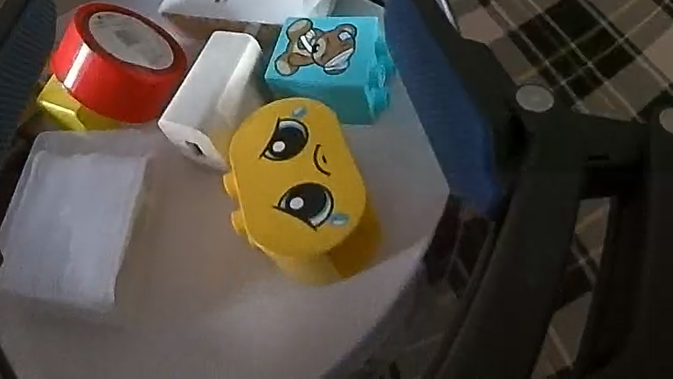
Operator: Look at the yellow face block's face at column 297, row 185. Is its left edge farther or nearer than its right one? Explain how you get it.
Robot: Normal (right, down, forward): x=-0.22, y=-0.44, z=-0.87
Result: farther
